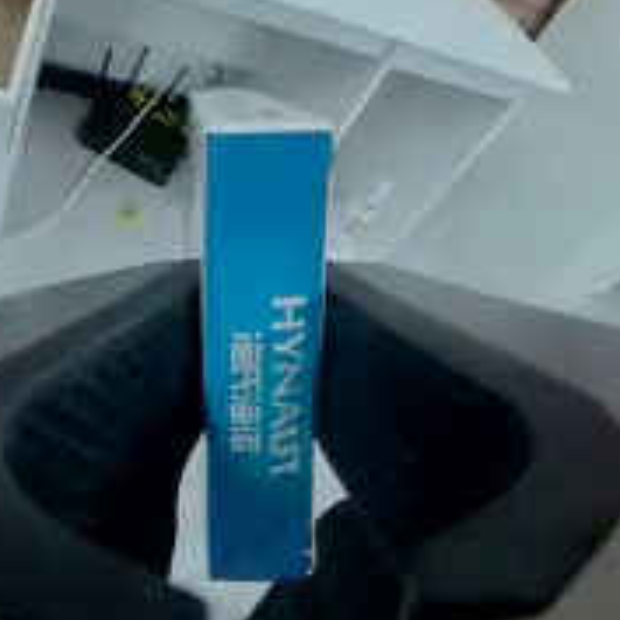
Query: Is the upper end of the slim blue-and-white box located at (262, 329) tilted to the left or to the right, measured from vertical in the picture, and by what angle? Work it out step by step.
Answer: Ends: upper (272, 103); lower (250, 581)
Result: 3 degrees right
